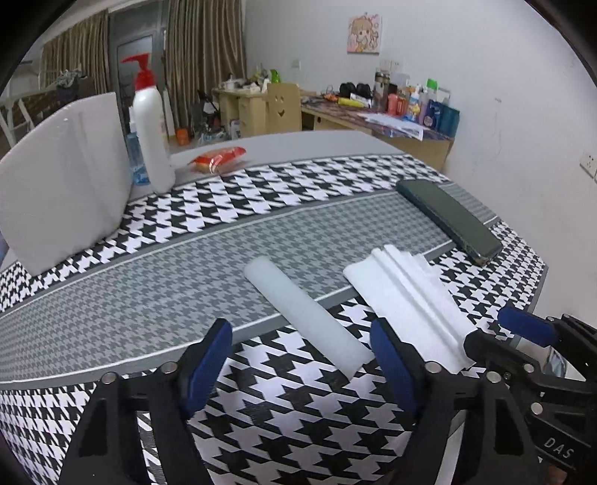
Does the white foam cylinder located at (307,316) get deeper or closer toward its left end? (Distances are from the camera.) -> Deeper.
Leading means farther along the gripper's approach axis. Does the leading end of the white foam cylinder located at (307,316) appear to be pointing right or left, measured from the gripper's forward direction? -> Left.
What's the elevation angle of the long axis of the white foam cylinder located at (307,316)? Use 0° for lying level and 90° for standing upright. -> 3 deg.
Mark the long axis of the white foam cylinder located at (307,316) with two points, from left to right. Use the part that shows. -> (251,260) and (364,368)
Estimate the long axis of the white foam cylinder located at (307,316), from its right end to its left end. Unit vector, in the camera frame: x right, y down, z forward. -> x=-0.68, y=-0.55, z=0.48
